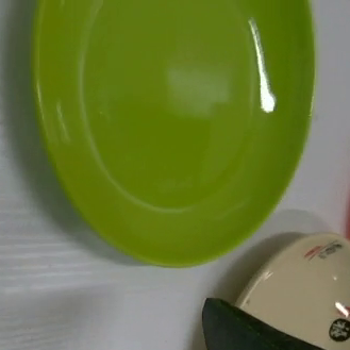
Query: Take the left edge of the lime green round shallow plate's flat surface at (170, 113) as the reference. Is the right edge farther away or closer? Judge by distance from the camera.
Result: Farther away
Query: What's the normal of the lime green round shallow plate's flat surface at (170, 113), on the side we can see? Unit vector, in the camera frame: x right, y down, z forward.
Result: (0.66, 0.06, -0.75)
